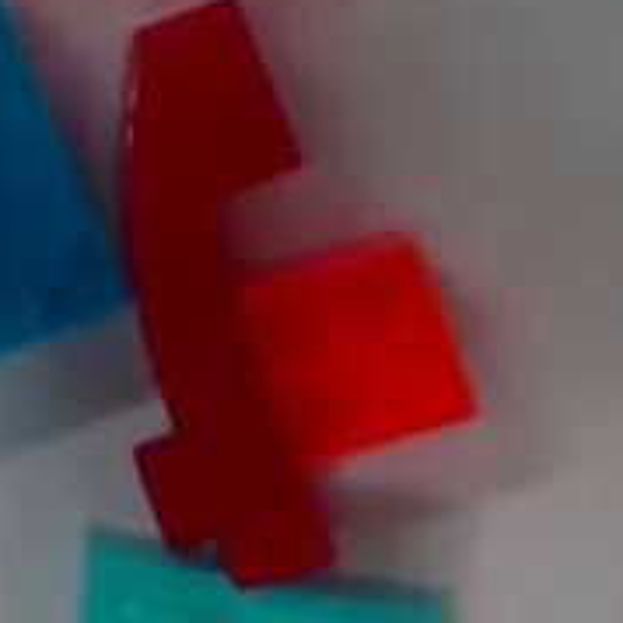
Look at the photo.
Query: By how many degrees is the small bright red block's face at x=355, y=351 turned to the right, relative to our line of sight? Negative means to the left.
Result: 9
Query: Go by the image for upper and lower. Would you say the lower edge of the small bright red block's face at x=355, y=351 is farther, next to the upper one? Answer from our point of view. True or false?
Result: True
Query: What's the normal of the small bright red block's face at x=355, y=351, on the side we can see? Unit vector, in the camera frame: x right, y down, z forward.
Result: x=0.13, y=0.17, z=-0.98
